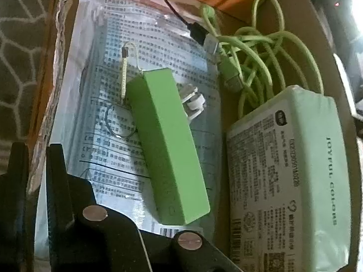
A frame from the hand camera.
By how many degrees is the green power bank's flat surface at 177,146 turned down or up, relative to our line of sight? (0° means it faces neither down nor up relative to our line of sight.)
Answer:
12 deg up
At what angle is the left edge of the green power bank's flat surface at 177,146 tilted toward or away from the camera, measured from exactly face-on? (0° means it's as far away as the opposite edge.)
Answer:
35 deg toward
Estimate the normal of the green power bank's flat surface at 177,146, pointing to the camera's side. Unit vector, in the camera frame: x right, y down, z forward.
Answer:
x=0.57, y=-0.21, z=-0.79
